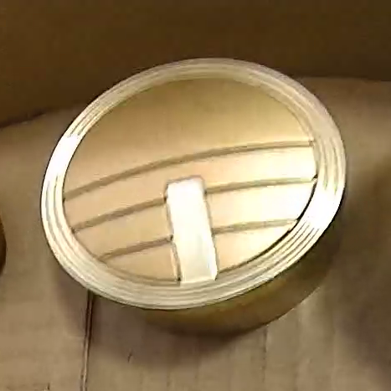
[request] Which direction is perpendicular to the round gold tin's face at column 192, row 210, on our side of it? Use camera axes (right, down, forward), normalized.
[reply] (-0.27, -0.42, -0.86)
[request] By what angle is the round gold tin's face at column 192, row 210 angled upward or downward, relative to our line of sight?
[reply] 24° up
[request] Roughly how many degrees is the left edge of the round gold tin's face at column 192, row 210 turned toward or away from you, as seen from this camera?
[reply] 17° away
